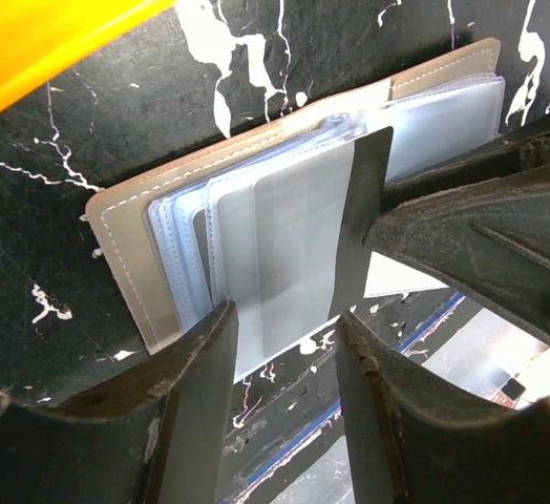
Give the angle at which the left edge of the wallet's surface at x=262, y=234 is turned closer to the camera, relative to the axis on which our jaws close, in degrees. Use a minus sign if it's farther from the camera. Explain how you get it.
Normal (right, down, forward): x=0.47, y=0.58, z=-0.66
Line between the fingertips: x=1.00, y=0.00, z=-0.03
Result: 30
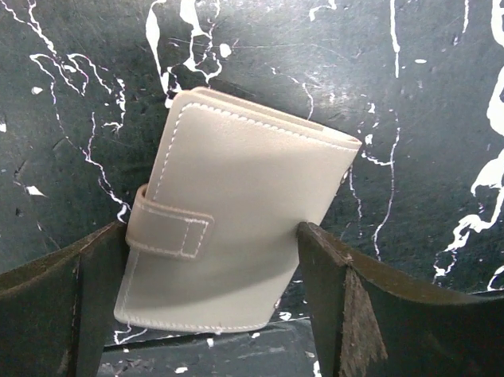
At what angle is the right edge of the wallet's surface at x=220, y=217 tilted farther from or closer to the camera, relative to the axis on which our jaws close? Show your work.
Normal (right, down, forward): x=0.27, y=0.40, z=-0.88
Line between the fingertips: x=1.00, y=-0.01, z=0.08
Result: 11° farther
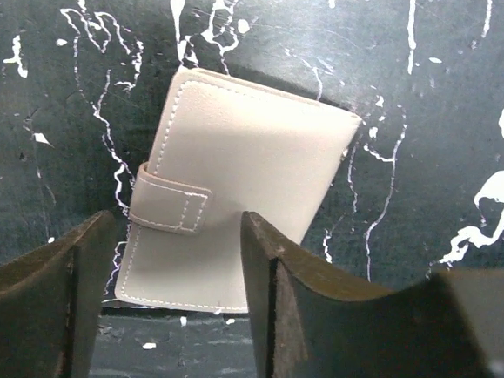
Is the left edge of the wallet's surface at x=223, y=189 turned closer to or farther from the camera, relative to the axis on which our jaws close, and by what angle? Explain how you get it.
Normal (right, down, forward): x=0.22, y=0.45, z=-0.87
Line between the fingertips: x=0.99, y=-0.01, z=0.16
Result: 4° closer
